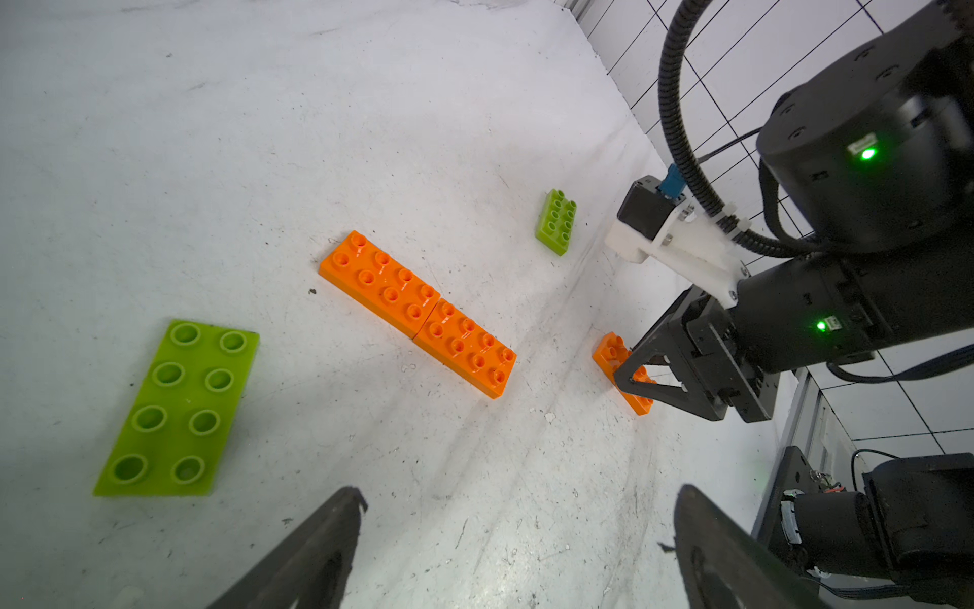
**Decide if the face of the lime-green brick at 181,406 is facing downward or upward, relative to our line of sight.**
up

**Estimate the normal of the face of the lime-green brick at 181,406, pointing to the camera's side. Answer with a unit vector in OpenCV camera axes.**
x=0.49, y=-0.42, z=-0.76

